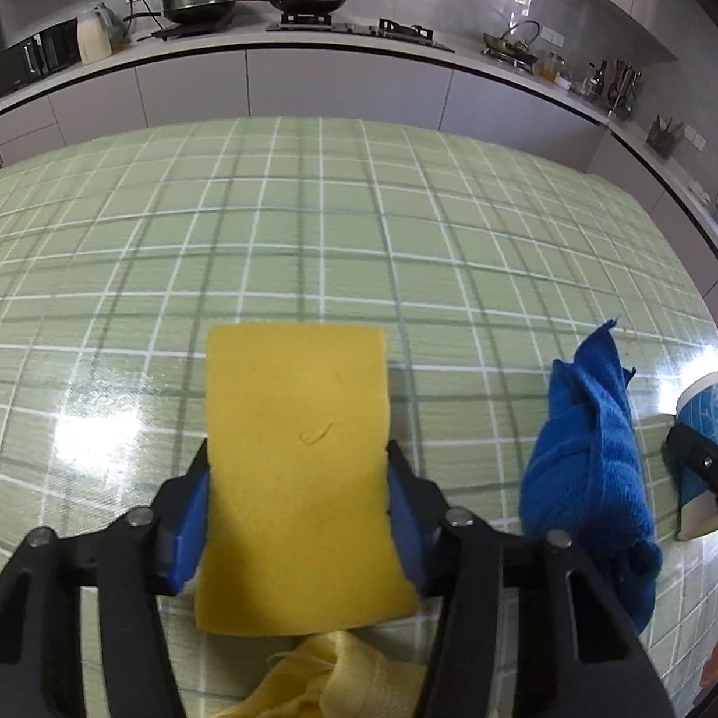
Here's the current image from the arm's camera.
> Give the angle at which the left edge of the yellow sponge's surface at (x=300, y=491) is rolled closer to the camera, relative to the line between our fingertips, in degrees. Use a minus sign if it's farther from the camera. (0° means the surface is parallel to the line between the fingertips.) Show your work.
Normal (right, down, forward): x=0.20, y=-0.36, z=-0.91
Line between the fingertips: x=0.98, y=0.01, z=0.19
Result: 1
